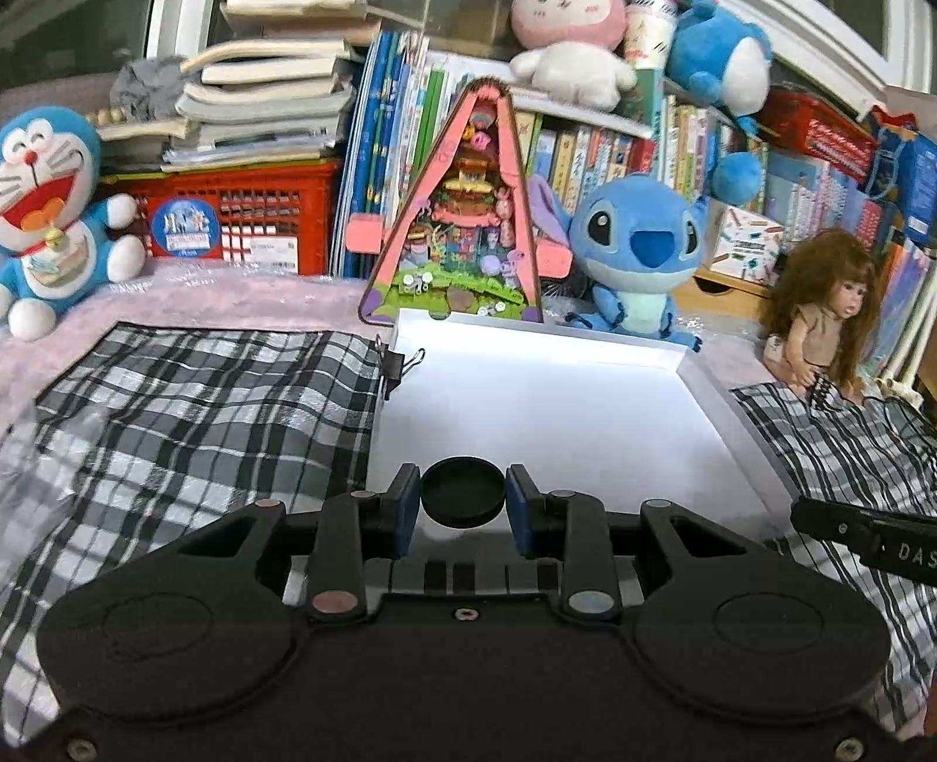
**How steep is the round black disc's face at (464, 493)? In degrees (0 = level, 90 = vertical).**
14°

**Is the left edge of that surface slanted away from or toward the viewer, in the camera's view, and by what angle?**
5° away from the viewer

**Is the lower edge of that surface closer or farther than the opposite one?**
closer

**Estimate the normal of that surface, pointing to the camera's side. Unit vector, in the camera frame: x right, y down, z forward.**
(-0.07, -0.77, -0.64)

